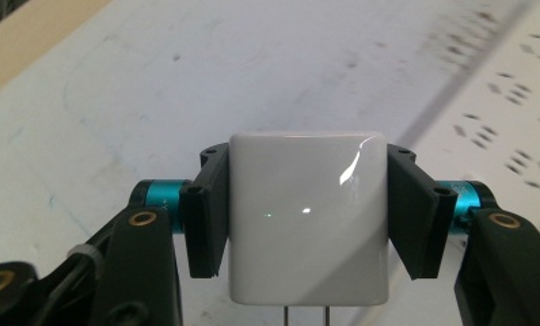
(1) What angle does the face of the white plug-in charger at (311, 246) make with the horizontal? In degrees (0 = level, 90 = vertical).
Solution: 16°.
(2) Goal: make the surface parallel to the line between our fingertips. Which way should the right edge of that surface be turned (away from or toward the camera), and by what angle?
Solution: Turn it away from the camera by 2°.
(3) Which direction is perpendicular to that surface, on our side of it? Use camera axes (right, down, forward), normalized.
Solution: [-0.07, 0.00, -1.00]
